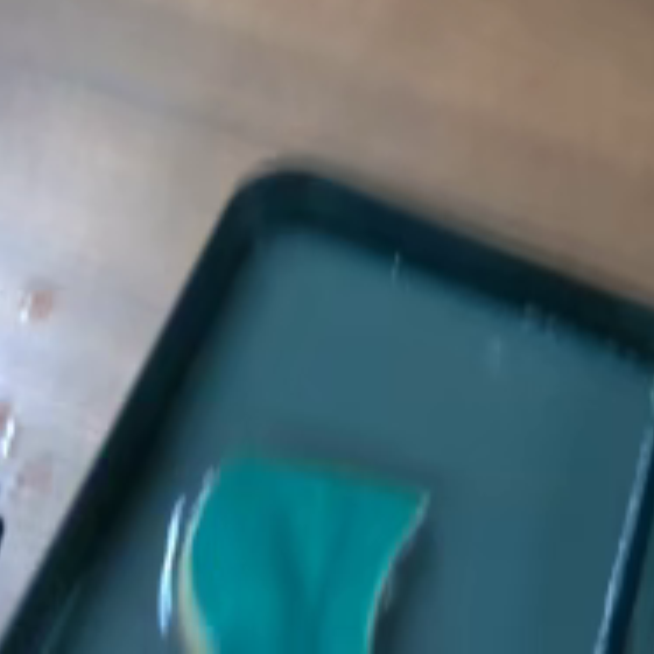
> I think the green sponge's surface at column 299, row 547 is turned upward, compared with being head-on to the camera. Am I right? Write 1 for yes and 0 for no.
1
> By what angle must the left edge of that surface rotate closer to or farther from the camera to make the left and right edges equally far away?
turn it 4° farther from the camera
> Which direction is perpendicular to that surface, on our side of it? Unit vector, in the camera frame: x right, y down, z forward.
(0.08, -0.30, -0.95)
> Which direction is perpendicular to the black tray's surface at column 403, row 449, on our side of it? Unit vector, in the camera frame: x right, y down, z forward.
(0.09, -0.34, -0.94)
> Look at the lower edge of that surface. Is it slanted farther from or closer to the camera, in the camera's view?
closer
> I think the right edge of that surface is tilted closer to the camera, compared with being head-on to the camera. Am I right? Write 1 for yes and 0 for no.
0
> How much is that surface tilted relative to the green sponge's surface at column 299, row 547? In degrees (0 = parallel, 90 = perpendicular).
2°
